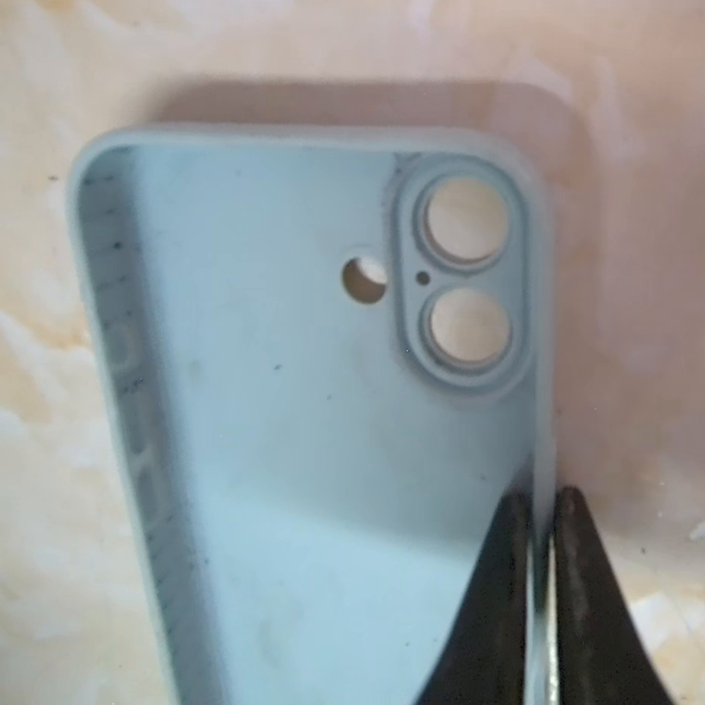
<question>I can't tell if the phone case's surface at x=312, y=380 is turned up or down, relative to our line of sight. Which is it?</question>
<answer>down</answer>
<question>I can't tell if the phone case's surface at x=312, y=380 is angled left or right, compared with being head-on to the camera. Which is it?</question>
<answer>left</answer>
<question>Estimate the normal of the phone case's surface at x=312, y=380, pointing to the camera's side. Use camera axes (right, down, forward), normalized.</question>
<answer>x=-0.38, y=0.43, z=-0.82</answer>
